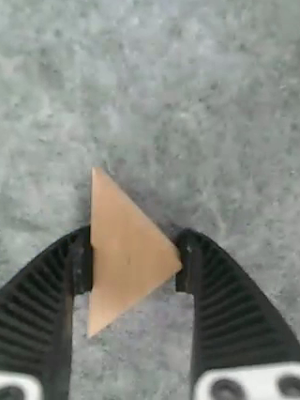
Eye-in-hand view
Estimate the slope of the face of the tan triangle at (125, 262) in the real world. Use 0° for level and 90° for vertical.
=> 6 deg.
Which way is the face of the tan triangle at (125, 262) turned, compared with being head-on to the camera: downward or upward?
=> Downward.
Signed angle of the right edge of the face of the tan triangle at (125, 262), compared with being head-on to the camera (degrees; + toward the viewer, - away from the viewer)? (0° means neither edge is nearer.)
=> 5
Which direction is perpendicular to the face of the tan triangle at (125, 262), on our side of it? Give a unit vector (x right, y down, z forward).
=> [-0.02, 0.27, -0.96]
